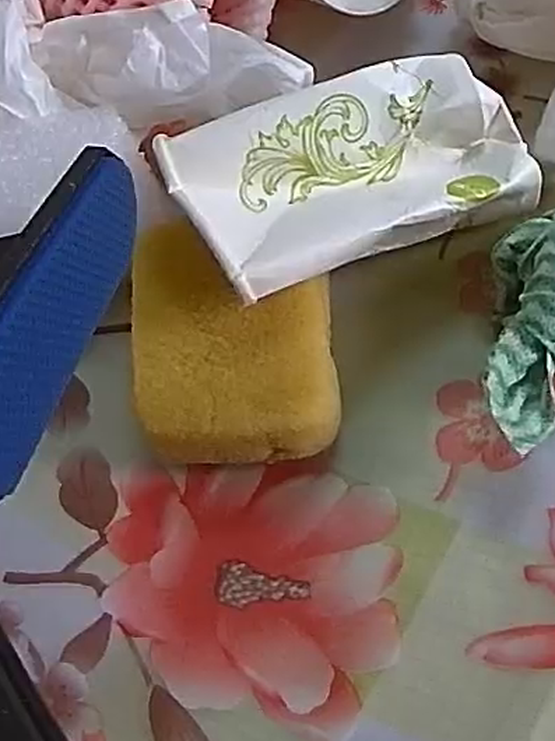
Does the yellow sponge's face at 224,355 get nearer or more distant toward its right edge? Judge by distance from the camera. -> Nearer
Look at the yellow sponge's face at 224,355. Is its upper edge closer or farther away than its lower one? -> Farther away
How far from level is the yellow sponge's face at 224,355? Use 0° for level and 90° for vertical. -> 1 degree
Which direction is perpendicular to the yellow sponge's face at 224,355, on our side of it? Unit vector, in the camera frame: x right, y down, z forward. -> [-0.20, -0.43, -0.88]
